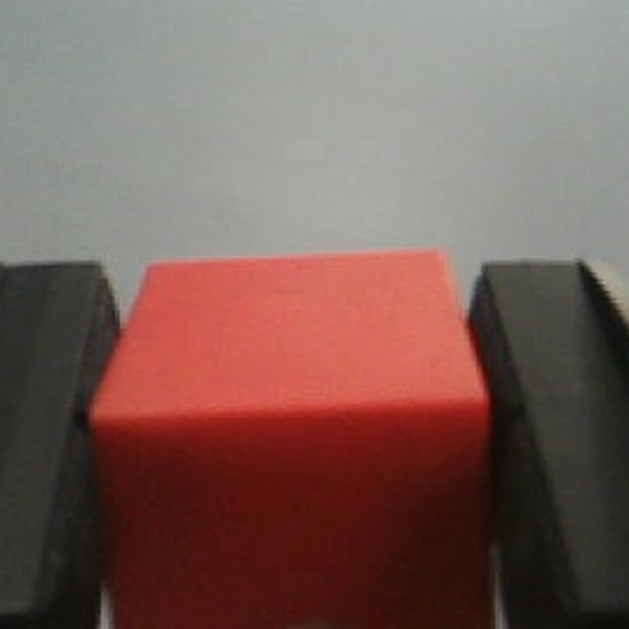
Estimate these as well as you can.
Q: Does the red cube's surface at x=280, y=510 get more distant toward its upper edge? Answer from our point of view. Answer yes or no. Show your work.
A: Normal (right, down, forward): (0.03, 0.49, -0.87)
Result: No.
